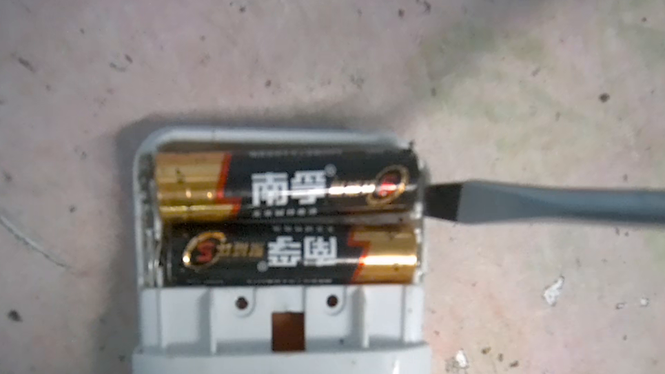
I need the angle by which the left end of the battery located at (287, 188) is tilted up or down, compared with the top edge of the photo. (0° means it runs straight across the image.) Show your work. Ends: left (155, 189); right (420, 188)
Result: 0°
